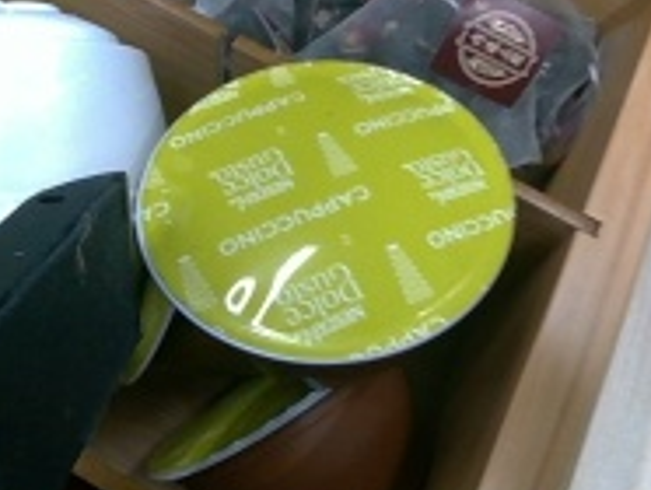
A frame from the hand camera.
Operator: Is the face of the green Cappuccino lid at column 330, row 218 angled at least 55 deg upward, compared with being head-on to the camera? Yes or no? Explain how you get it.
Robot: Normal (right, down, forward): x=-0.05, y=-0.53, z=-0.85
Result: no
